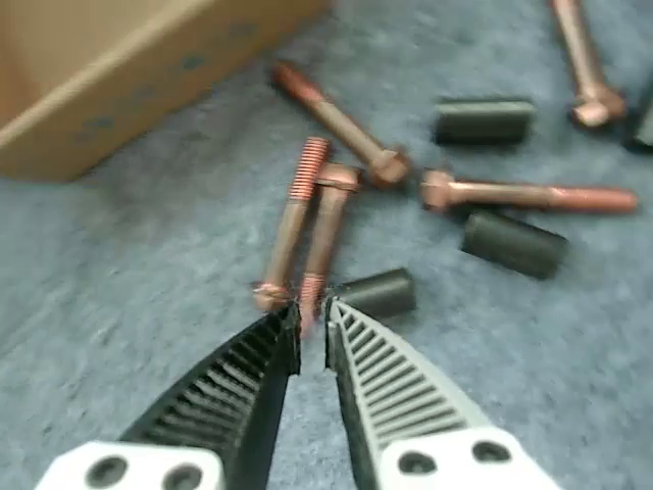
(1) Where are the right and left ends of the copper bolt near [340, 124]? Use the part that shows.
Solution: [402, 180] and [275, 64]
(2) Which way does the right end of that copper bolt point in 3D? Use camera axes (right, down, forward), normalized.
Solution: (0.67, 0.69, -0.26)
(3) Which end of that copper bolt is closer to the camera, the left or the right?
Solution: right
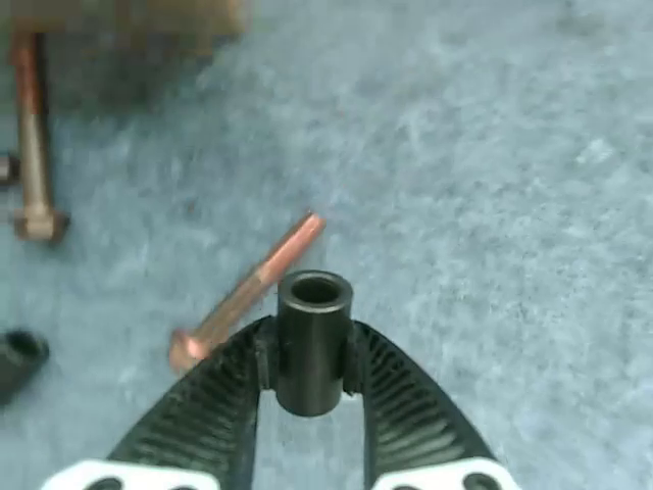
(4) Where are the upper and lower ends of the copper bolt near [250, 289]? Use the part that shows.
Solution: [321, 216] and [172, 368]
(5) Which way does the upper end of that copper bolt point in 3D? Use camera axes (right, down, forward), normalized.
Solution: (0.70, -0.71, -0.03)
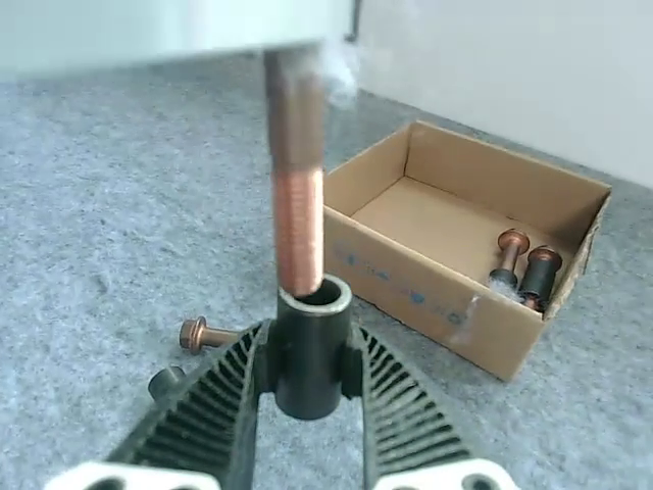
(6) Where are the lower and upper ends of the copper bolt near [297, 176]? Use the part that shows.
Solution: [301, 296] and [291, 46]
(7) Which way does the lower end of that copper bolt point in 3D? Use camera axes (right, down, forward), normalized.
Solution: (-0.01, 0.77, 0.64)
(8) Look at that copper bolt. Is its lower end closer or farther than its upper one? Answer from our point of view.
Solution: farther
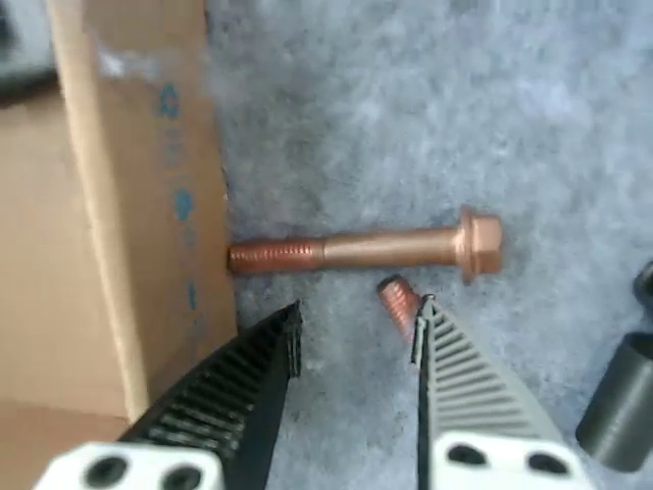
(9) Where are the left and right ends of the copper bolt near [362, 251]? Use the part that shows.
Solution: [227, 260] and [504, 241]
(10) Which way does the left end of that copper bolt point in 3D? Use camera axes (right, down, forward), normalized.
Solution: (-0.95, 0.07, 0.31)
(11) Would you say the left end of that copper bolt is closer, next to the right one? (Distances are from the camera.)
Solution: no
